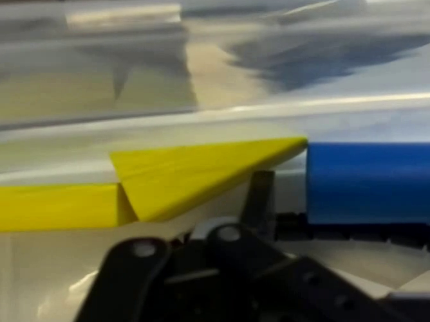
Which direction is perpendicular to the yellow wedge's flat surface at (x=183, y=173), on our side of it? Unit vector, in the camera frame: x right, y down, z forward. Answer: x=-0.03, y=0.07, z=-1.00
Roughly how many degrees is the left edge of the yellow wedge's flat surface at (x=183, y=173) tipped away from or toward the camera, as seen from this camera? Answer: away by 5°
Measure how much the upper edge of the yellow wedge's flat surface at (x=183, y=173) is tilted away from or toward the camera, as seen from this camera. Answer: toward by 6°
